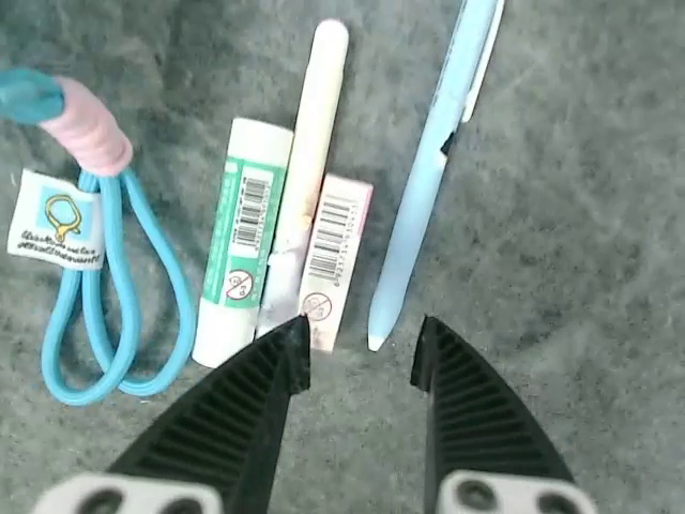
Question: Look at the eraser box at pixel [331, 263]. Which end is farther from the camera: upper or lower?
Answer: the lower end

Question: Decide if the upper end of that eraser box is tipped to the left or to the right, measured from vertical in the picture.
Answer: to the right

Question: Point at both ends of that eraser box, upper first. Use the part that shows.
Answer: [347, 177] and [315, 350]

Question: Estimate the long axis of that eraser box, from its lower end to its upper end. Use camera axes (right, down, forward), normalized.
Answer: [0.19, -0.97, -0.17]

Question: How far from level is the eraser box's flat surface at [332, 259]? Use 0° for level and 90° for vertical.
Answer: 1 deg

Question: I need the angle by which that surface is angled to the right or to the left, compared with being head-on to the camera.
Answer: 0 deg

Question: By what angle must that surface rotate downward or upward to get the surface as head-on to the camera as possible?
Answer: turn it upward by 10 deg

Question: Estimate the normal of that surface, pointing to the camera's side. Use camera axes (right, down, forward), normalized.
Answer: [0.03, 0.17, -0.98]

